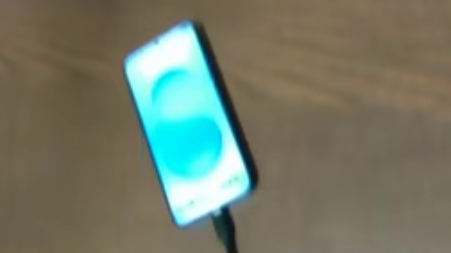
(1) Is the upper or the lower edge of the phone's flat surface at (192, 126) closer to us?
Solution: Lower.
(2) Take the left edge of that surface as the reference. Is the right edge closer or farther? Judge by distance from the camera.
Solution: Closer.
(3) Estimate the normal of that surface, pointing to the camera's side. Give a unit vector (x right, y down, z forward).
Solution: x=-0.51, y=-0.25, z=-0.82
